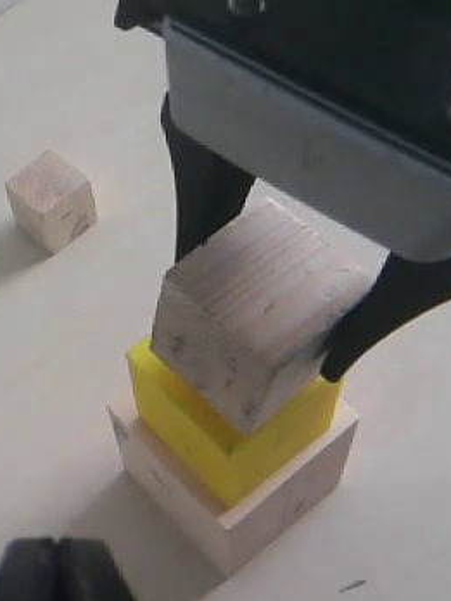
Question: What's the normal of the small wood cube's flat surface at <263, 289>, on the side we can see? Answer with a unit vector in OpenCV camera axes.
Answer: (0.08, -0.57, -0.82)

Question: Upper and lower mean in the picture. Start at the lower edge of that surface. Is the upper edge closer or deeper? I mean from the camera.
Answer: Deeper

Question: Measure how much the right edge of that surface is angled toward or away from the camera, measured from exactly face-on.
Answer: Away by 8 degrees

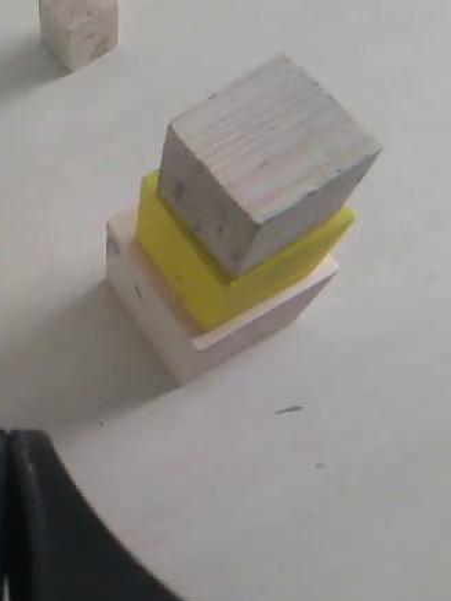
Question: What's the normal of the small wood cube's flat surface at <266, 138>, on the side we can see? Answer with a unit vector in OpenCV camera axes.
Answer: (0.15, -0.34, -0.93)

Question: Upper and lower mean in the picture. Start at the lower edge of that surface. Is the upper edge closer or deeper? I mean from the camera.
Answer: Deeper

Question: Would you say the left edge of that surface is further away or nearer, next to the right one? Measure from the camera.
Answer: Nearer

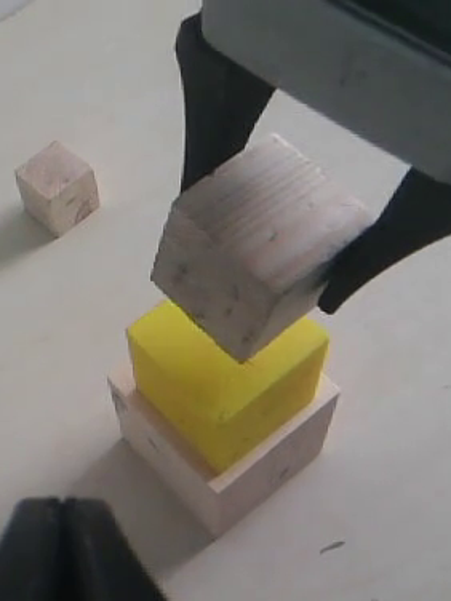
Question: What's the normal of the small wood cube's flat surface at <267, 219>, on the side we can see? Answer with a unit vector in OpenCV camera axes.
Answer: (0.18, -0.46, -0.87)

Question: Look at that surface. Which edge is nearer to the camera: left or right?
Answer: Left

